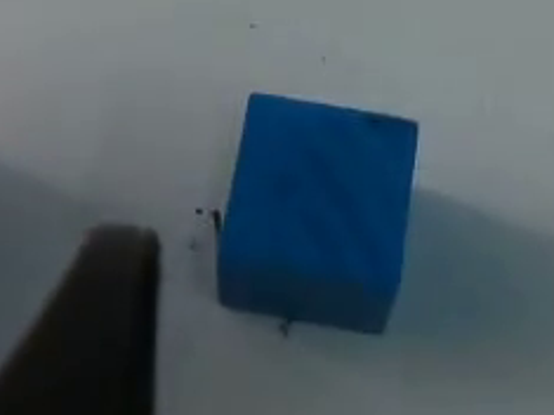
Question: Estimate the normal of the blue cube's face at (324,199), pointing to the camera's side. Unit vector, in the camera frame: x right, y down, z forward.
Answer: (0.02, -0.35, -0.94)

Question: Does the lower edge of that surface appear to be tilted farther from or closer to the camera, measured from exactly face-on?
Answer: closer to the camera

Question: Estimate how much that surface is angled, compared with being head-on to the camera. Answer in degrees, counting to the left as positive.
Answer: -3

